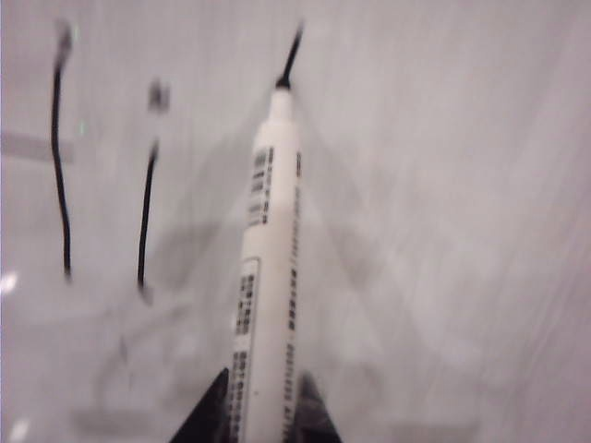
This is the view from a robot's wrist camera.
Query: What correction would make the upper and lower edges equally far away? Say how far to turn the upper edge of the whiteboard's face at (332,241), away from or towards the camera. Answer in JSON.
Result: {"turn": "away", "degrees": 24}
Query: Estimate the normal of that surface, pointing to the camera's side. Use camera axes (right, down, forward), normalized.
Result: x=-0.03, y=0.36, z=-0.93
